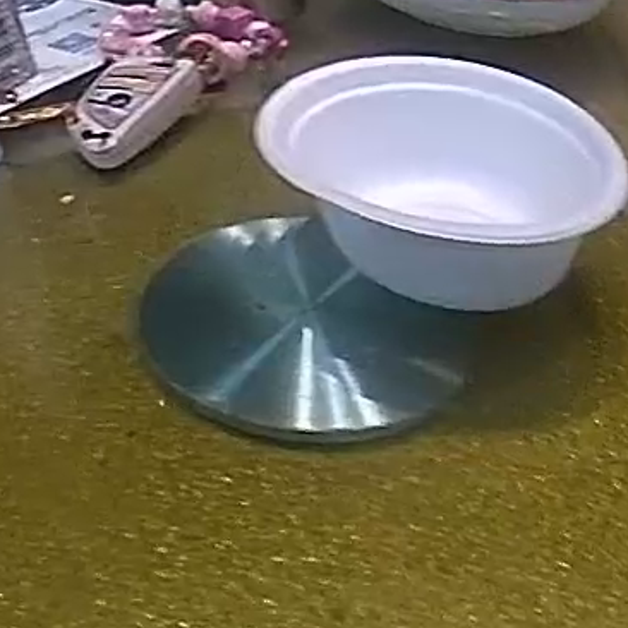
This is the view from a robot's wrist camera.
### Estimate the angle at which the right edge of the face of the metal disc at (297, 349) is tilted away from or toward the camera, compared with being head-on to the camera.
toward the camera by 2 degrees

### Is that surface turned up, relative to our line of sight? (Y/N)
Y

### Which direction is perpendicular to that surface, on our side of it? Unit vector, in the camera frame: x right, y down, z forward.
[-0.02, -0.79, -0.61]

